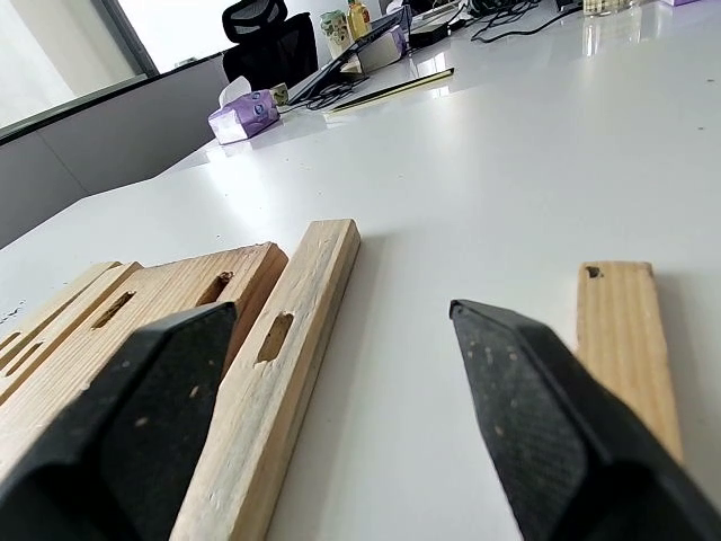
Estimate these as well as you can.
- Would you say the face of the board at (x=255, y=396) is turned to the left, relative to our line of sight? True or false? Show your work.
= Normal (right, down, forward): [-0.26, -0.77, -0.58]
Result: True
